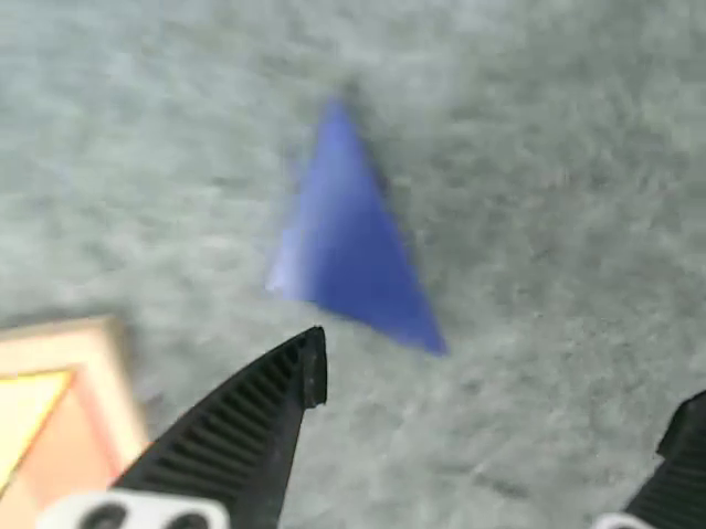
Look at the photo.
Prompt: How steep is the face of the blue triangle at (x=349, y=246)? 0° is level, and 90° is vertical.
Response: 1°

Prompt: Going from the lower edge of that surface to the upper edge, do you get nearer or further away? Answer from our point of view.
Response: nearer

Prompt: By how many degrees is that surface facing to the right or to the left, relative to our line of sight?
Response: left by 2°

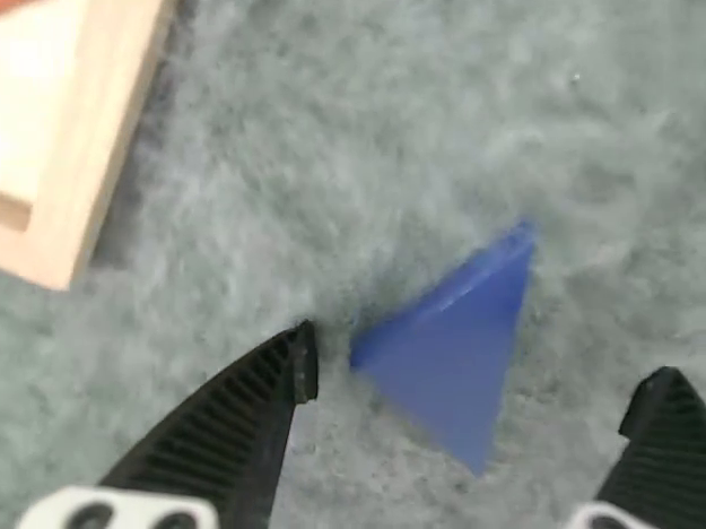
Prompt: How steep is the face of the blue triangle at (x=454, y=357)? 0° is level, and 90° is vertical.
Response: 3°

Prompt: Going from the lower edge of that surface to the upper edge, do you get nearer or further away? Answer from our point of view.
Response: nearer

